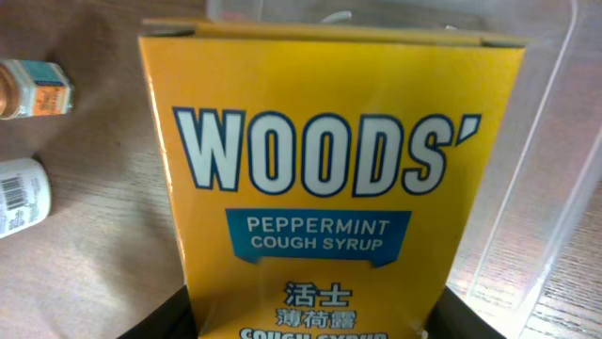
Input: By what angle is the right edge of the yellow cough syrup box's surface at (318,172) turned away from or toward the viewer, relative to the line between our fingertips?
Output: 0°.
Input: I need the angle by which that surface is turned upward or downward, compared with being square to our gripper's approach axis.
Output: 0°.
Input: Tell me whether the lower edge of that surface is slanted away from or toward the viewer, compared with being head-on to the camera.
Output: Away from the viewer.
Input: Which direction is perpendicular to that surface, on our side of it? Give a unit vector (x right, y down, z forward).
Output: (0.00, 0.42, -0.91)
